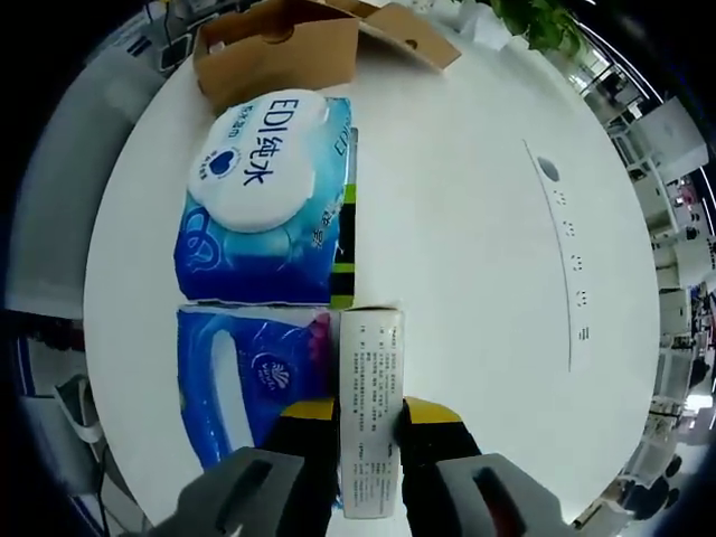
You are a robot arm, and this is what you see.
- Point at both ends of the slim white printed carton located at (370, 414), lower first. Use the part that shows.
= (366, 519) and (373, 306)
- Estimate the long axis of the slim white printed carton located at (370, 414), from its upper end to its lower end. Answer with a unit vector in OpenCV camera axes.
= [-0.04, 0.96, -0.27]
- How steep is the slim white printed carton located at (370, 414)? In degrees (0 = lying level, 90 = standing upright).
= 3°.
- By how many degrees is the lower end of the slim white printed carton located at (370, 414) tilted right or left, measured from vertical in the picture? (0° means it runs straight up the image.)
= 2° left.
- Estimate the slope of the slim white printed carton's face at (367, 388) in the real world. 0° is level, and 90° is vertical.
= 4°.
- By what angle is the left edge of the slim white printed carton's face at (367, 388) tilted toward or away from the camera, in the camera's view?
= 6° toward.
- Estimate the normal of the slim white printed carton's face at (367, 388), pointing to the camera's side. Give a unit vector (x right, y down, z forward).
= [0.07, -0.28, -0.96]
